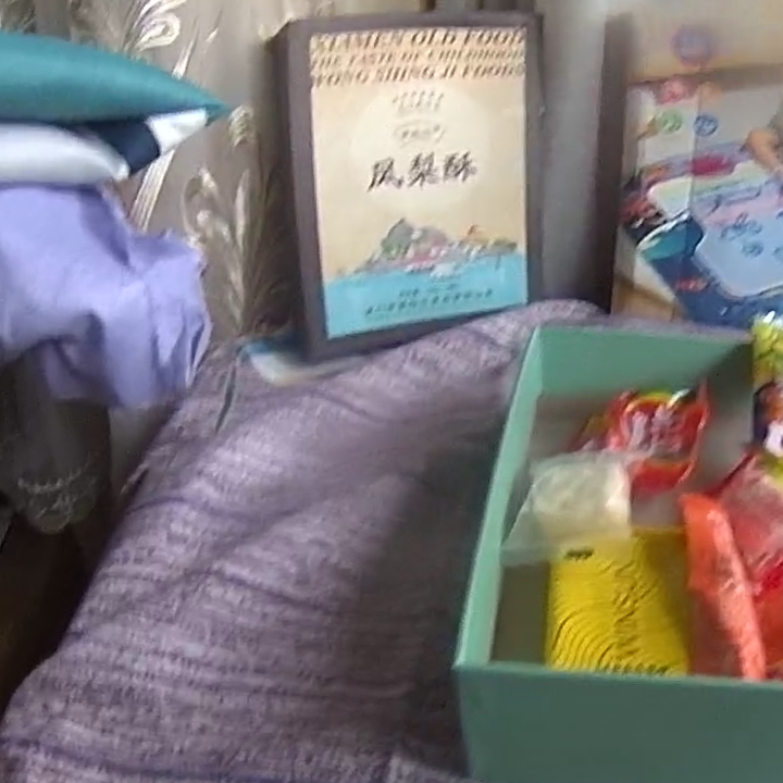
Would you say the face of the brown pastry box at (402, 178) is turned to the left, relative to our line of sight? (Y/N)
N
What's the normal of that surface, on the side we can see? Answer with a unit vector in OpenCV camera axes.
[0.29, 0.23, -0.93]
